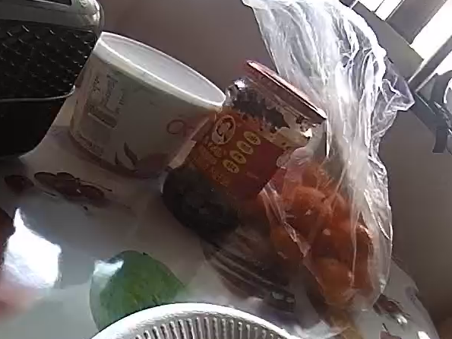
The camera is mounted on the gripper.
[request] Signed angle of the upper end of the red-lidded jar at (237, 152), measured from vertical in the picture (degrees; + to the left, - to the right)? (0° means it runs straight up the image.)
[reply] -36
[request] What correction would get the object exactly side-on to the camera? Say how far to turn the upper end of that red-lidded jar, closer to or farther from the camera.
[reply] Turn it 16° farther from the camera.
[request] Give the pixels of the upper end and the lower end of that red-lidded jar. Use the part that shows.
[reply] (288, 82) and (185, 225)
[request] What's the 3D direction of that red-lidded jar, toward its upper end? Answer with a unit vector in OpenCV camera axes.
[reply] x=0.55, y=-0.77, z=-0.31
